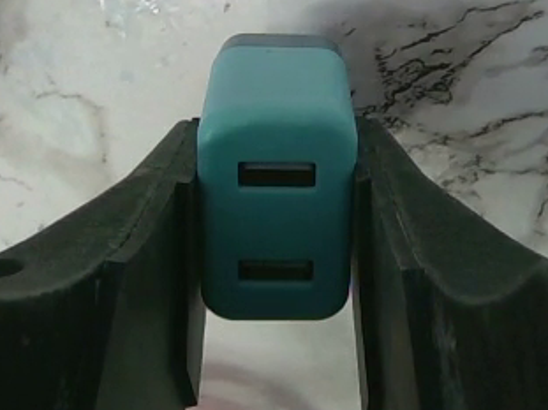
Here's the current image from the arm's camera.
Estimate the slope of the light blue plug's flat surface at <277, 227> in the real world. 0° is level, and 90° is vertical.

22°

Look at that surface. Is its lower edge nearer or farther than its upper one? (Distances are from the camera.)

farther

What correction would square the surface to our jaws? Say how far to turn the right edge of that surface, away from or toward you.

turn it toward me by 1°

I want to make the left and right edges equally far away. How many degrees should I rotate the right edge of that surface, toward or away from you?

turn it away from me by 2°

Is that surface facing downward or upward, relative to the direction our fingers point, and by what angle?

upward by 36°

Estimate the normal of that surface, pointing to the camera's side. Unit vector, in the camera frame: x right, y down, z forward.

[-0.03, 0.46, -0.89]

